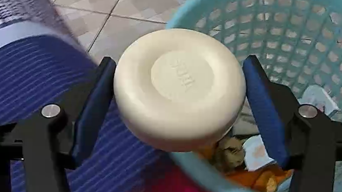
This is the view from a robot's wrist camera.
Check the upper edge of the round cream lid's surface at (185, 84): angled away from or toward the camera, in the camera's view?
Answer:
Away
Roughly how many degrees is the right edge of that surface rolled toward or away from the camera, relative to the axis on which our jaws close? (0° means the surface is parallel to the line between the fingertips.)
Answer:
3° away
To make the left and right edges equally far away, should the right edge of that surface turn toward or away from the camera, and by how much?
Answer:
Turn it 6° toward the camera
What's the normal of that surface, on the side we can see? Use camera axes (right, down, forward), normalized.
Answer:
x=0.04, y=-0.46, z=-0.89
